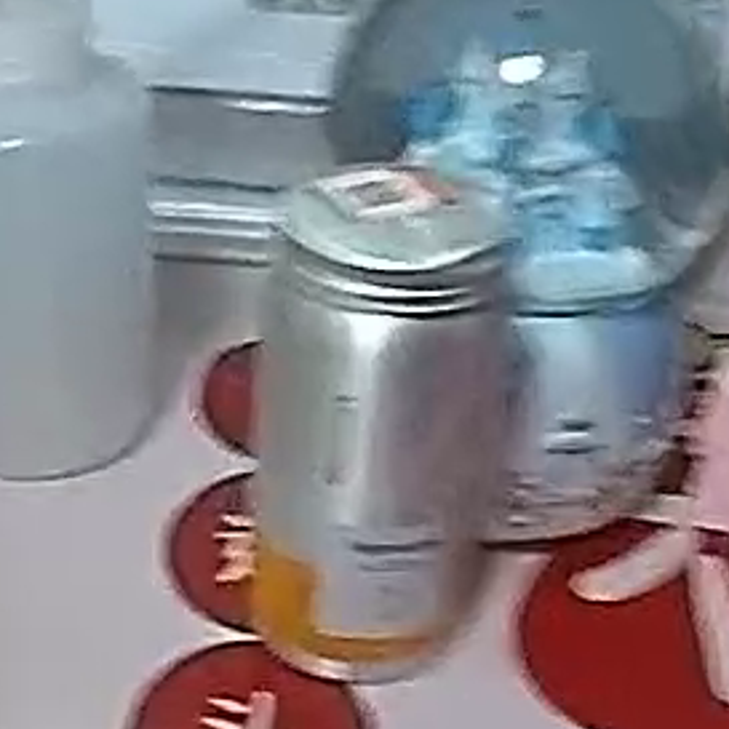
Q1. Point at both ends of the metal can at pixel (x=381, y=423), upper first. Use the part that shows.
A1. (x=410, y=166) and (x=352, y=680)

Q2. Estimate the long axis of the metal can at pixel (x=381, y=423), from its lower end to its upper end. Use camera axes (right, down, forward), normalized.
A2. (0.09, -0.89, -0.46)

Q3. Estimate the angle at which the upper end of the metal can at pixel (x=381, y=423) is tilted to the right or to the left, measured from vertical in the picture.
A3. 6 deg to the right.

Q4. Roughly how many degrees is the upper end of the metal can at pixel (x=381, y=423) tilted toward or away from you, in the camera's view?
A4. 30 deg toward me.

